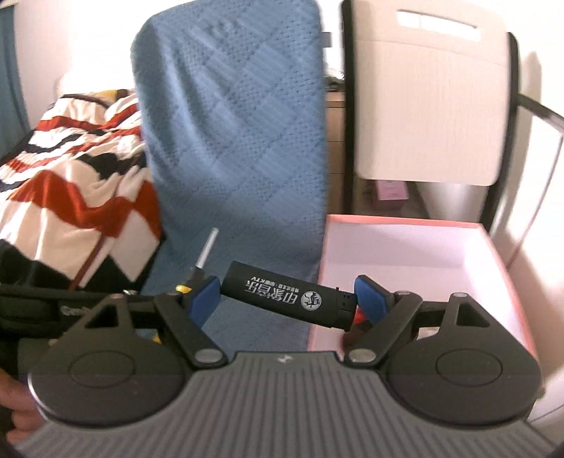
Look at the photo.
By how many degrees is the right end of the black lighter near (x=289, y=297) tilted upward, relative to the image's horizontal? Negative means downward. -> -17
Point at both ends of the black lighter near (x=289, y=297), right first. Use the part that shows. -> (x=354, y=316) and (x=224, y=275)
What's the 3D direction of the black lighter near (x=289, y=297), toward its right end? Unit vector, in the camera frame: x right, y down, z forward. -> x=0.94, y=0.26, z=-0.19
